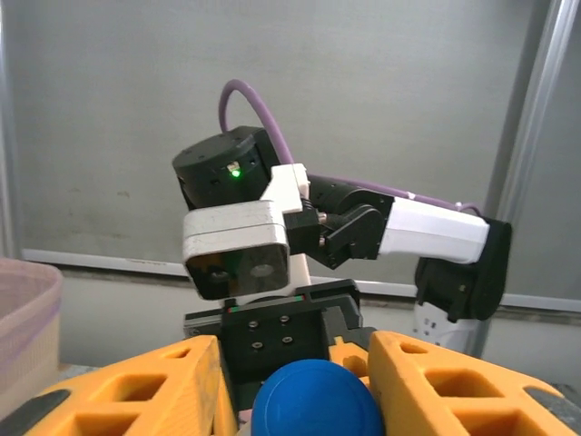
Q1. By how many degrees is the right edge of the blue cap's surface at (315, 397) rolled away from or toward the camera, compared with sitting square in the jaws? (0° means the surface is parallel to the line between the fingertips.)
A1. 0°

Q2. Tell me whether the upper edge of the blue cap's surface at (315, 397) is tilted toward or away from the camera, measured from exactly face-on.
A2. away

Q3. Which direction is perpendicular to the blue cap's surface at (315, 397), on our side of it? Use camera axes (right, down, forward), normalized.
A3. (-0.02, -0.71, -0.70)

